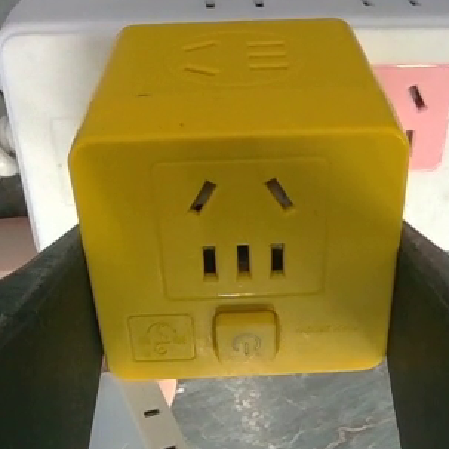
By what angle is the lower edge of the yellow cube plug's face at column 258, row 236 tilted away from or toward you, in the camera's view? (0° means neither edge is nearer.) 37° away from me
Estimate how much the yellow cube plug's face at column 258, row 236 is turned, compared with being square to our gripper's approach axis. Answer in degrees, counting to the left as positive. -3
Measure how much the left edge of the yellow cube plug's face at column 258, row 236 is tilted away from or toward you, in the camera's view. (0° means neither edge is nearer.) 4° toward me
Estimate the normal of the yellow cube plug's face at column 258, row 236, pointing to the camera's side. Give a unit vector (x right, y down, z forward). x=0.01, y=0.58, z=-0.81
